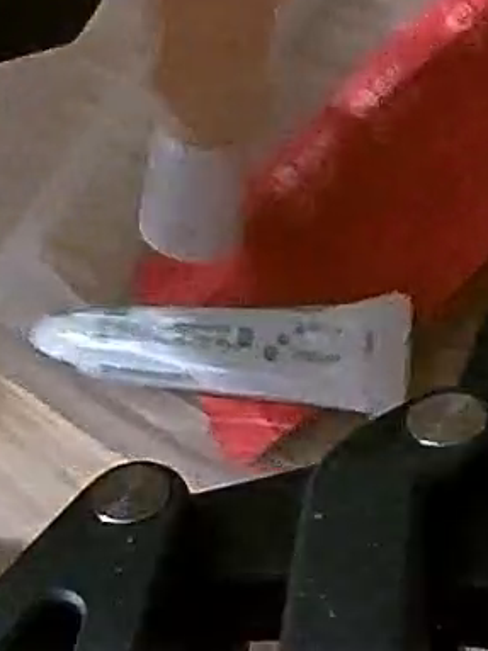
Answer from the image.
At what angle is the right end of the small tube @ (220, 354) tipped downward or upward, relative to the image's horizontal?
3 degrees down.
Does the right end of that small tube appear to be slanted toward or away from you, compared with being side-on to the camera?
Toward.
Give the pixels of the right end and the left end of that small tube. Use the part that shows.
(412, 360) and (29, 337)
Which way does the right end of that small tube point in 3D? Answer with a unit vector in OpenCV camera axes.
x=0.85, y=0.00, z=-0.52
